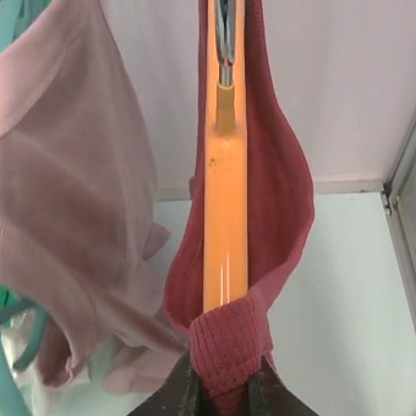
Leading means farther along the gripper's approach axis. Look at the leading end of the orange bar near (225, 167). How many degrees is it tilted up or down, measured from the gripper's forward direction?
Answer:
Up by 30 deg
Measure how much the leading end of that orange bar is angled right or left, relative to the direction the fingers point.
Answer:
Left by 1 deg
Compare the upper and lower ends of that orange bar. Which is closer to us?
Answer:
Lower
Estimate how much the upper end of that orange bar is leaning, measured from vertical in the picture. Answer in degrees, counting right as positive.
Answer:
-1
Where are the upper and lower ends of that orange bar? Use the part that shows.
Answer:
(221, 0) and (228, 311)
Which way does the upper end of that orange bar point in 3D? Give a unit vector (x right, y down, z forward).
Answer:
x=-0.01, y=-0.94, z=0.34
